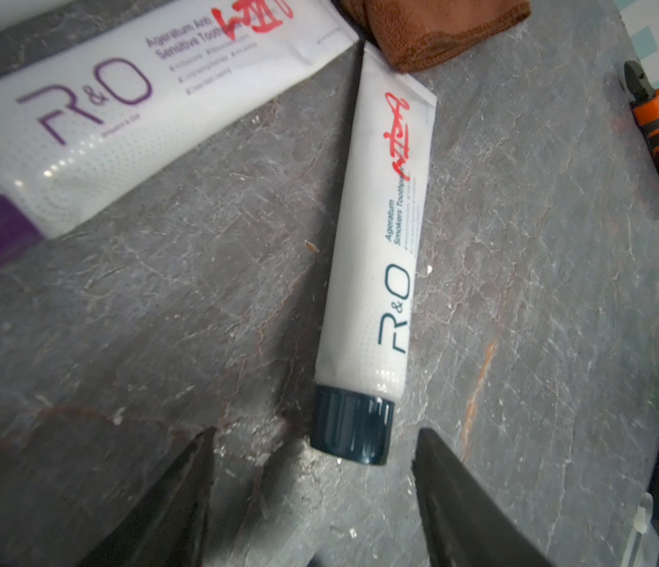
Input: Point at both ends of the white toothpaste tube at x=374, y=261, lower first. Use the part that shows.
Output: x=350, y=459 and x=401, y=44
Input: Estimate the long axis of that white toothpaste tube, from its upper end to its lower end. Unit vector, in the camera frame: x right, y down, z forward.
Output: [-0.16, 0.94, -0.31]
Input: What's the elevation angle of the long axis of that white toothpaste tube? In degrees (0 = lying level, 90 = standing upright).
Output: 3 degrees
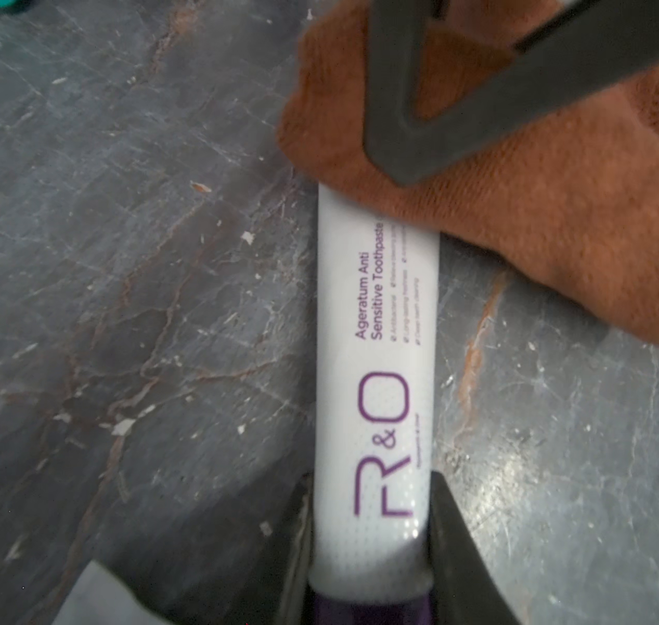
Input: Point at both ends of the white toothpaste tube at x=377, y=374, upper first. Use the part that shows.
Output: x=385, y=185 and x=367, y=605
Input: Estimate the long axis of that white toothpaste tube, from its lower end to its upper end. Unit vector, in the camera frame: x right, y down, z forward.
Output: [0.10, -0.94, 0.34]
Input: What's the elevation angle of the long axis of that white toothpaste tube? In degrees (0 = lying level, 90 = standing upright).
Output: 1 degree
